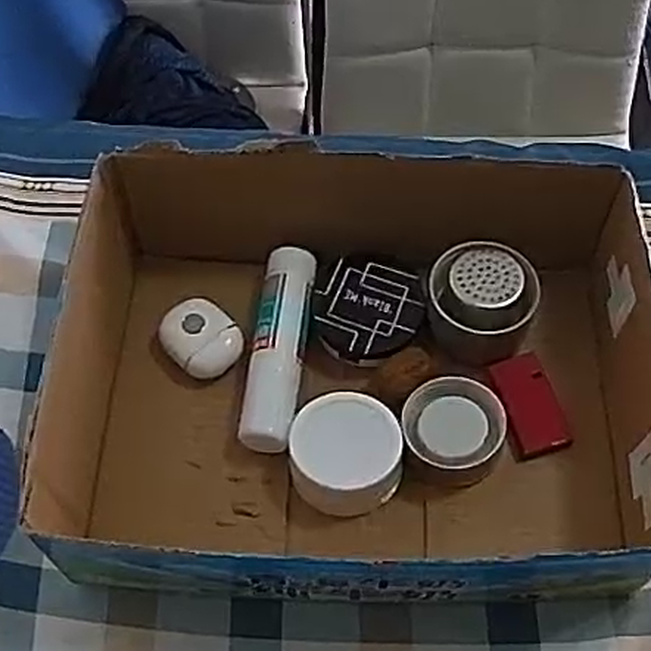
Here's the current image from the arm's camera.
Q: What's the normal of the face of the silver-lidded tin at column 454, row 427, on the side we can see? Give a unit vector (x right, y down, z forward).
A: (-0.02, -0.51, -0.86)
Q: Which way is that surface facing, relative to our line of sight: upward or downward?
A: Upward
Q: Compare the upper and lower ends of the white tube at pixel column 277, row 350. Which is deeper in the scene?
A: The upper end
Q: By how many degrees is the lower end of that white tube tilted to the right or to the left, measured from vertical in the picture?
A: To the left by 8°
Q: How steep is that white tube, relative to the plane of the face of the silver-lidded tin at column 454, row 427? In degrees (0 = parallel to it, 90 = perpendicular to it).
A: 2°
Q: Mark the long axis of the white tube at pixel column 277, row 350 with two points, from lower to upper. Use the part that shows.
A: column 263, row 453 and column 291, row 246
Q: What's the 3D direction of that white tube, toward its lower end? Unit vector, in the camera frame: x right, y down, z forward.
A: (-0.10, 0.87, -0.48)
